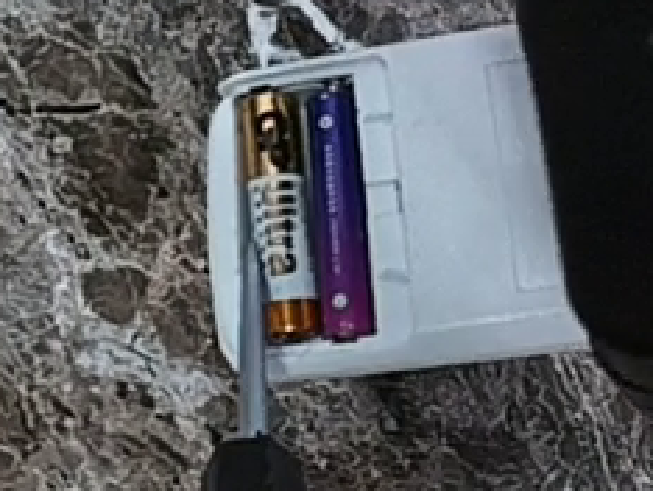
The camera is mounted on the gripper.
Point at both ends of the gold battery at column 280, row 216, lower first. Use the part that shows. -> column 296, row 342 and column 264, row 89
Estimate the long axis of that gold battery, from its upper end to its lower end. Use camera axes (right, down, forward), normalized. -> x=0.13, y=0.98, z=-0.14
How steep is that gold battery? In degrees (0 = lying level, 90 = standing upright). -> 8°.
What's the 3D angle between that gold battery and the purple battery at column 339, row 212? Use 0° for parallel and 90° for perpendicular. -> 5°.
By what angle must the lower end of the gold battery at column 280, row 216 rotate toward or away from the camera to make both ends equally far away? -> Turn it away from the camera by 10°.
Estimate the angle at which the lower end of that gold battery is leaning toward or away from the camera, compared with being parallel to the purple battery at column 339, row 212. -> Away by 4°.
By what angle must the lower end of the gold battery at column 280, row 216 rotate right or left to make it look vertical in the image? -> Turn it left by 7°.
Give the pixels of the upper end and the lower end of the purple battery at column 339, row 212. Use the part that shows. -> column 328, row 82 and column 348, row 341
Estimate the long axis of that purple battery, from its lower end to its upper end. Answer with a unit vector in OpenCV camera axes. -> x=-0.07, y=-0.98, z=0.20
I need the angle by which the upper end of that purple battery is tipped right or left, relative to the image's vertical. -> Left by 4°.
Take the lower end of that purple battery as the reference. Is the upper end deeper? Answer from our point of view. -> Yes.
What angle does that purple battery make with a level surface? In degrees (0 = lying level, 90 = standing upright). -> 10°.
